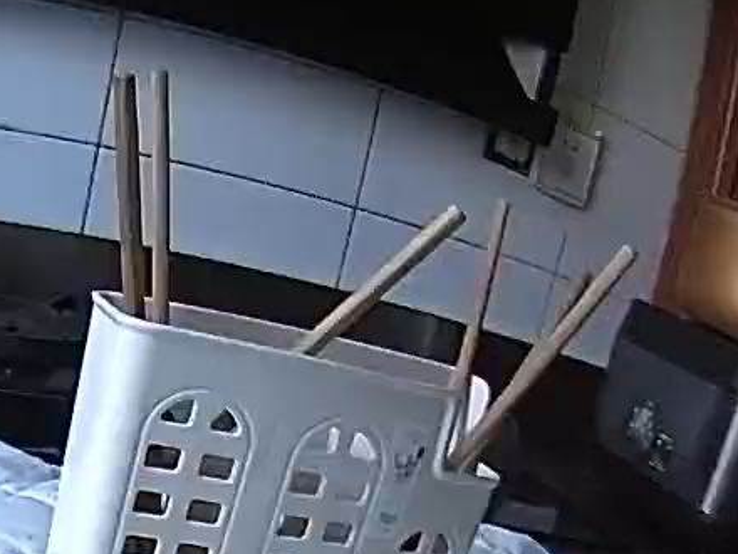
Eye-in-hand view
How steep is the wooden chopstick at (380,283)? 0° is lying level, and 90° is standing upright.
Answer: 57 deg
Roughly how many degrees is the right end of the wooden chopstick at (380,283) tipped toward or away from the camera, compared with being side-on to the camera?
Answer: 6 deg toward
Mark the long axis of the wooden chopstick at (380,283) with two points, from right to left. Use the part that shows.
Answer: (461,211) and (299,355)
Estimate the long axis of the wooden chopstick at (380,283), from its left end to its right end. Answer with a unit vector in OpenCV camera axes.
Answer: x=0.74, y=-0.67, z=-0.11
